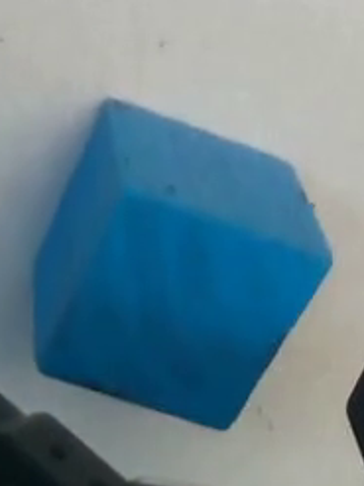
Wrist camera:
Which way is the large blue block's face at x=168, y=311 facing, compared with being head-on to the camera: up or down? Down
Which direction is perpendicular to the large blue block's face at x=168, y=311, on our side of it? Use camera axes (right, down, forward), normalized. [0.09, 0.49, -0.87]
